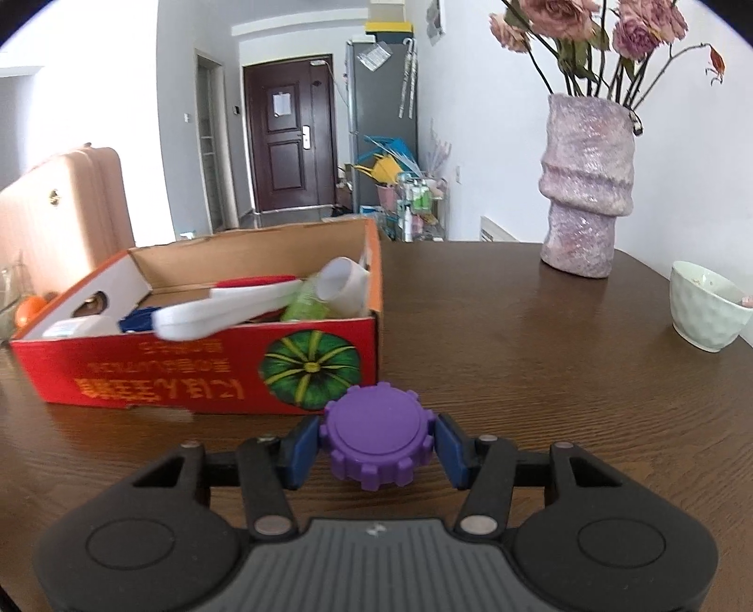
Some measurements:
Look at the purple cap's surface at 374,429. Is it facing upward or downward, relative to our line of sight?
upward
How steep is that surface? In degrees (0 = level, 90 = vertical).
8 deg
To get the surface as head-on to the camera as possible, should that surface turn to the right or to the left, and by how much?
turn it 1 deg to the left
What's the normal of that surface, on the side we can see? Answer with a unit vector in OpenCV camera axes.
(0.02, -0.81, -0.58)
